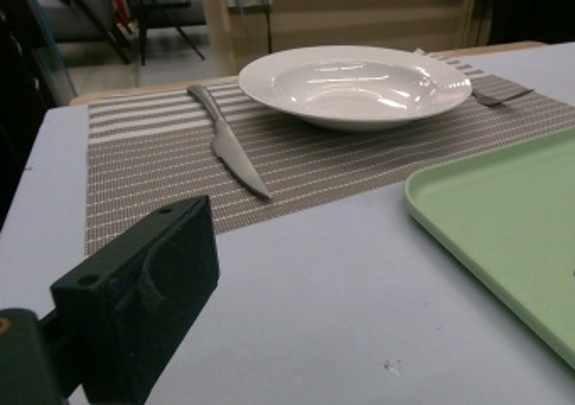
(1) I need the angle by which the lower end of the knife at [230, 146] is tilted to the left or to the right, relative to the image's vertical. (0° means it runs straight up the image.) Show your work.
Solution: Ends: lower [260, 203]; upper [197, 83]
Result: 27° to the right
